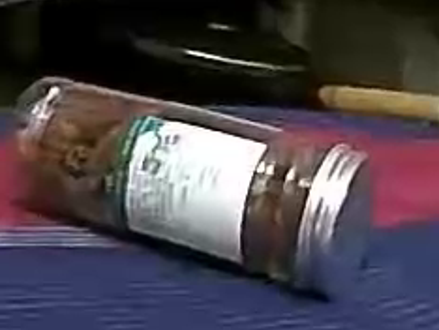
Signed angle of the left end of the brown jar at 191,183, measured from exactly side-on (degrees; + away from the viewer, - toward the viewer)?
25

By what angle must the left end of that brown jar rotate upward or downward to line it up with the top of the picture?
turn it 17 degrees down

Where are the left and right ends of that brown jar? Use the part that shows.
11,131 and 368,239

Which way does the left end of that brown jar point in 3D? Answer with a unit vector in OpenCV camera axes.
[-0.88, -0.25, 0.40]

